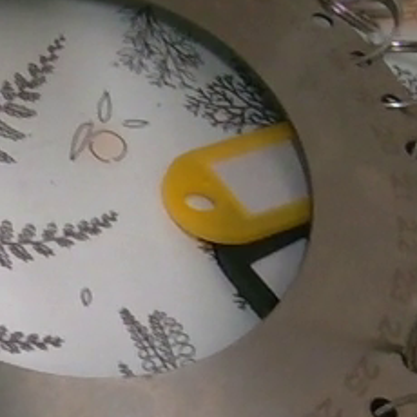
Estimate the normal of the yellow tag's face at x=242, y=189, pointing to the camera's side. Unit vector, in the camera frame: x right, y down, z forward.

(0.28, -0.62, -0.73)

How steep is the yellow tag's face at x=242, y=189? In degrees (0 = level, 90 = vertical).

8 degrees.

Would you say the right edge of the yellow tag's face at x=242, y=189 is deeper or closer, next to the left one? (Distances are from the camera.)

Deeper.

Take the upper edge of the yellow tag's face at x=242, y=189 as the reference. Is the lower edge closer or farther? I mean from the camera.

Closer.

